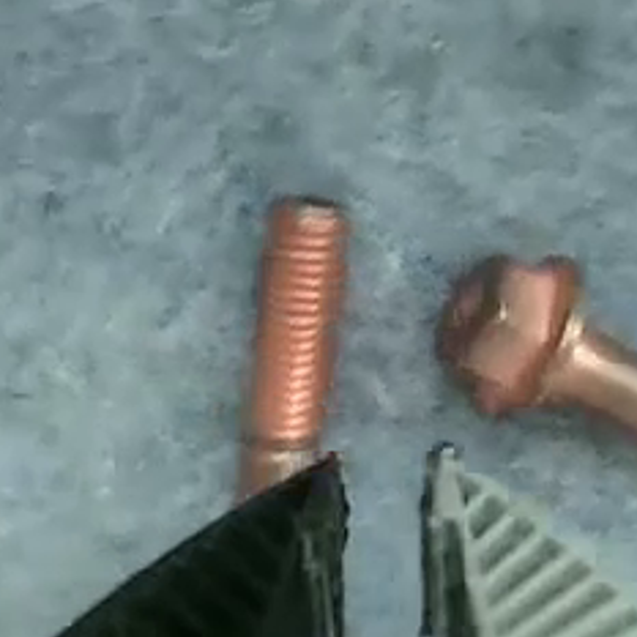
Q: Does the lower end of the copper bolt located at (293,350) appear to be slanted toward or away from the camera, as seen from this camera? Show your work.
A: Ends: lower (272,503); upper (314,198)
Axis, upper to lower (right, down, forward): [-0.14, 0.95, 0.27]
Result: Away.
